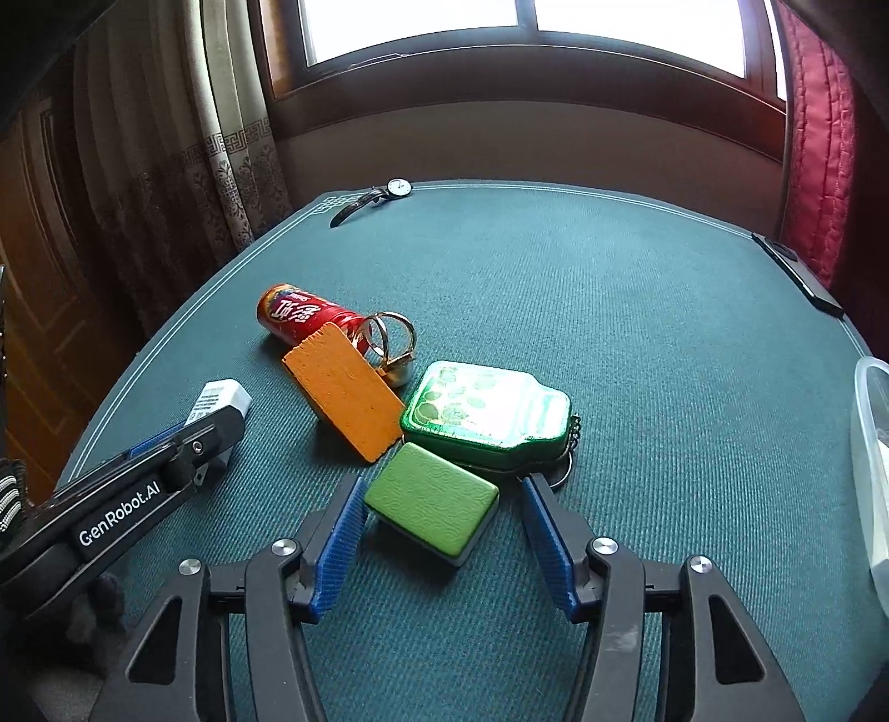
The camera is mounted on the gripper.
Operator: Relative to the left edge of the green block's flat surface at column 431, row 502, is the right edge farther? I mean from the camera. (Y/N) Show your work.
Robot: Normal (right, down, forward): [-0.12, -0.68, -0.73]
Result: N
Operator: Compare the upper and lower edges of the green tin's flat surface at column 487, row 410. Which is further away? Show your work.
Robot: Normal (right, down, forward): [-0.16, -0.71, -0.69]
Result: upper
